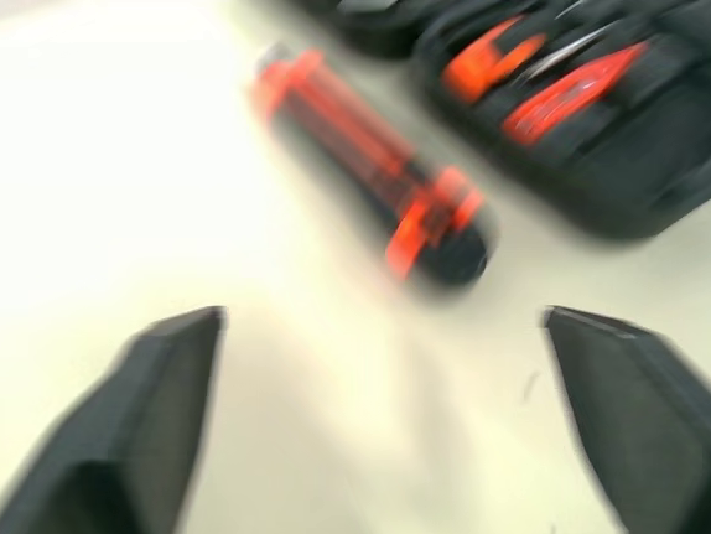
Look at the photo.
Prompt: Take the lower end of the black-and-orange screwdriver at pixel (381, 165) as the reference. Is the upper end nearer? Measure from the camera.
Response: No.

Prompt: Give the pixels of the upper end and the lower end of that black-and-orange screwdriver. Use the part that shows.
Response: (272, 51) and (481, 273)

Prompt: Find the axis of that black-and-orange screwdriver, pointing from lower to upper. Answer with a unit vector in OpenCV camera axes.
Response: (-0.55, -0.70, 0.46)

